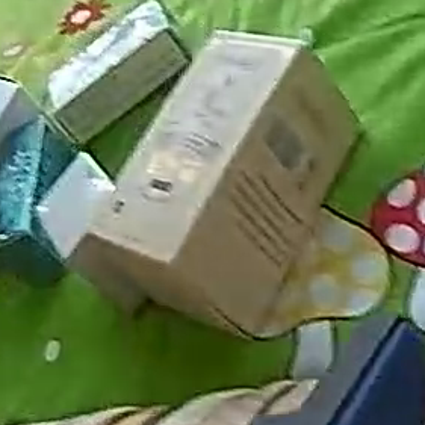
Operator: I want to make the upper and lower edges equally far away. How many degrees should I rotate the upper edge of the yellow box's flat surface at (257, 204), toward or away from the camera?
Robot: Turn it 12° away from the camera
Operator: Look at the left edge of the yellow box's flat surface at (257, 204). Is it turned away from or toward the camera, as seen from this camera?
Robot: Toward
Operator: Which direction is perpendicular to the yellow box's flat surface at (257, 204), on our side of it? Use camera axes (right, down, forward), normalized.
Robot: [0.67, 0.16, -0.73]
